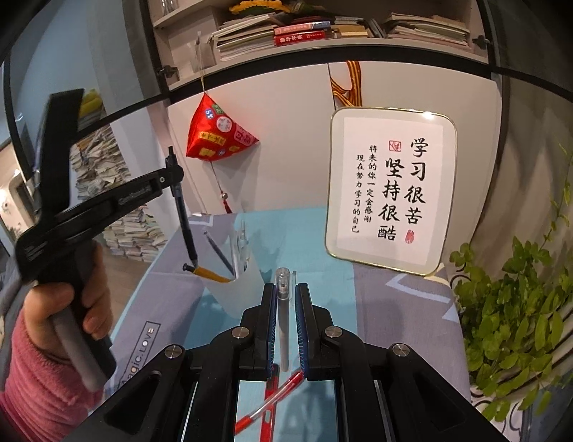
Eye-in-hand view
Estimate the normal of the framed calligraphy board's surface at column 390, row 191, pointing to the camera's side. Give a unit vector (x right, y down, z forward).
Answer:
x=-0.50, y=0.21, z=-0.84
